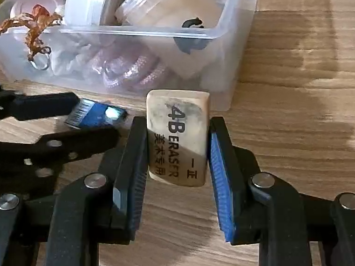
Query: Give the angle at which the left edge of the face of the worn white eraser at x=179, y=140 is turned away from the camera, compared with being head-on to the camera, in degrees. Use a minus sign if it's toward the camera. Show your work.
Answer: Normal (right, down, forward): x=-0.19, y=0.33, z=-0.92
Result: 11
